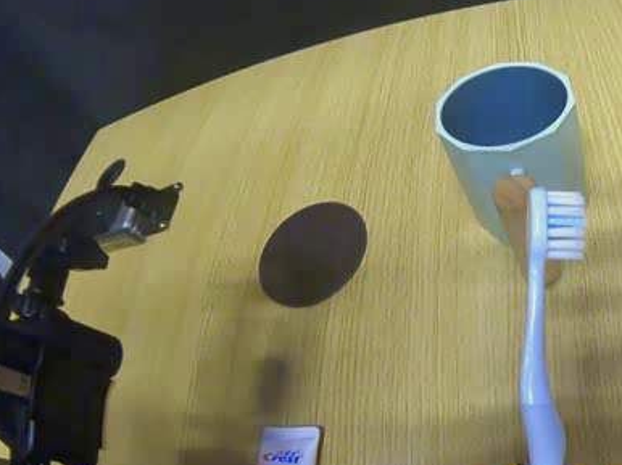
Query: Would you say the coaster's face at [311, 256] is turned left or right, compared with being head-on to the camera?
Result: left
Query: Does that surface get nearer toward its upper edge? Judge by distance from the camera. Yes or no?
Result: no
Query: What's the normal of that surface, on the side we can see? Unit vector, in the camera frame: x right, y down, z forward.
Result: (-0.49, -0.54, -0.69)
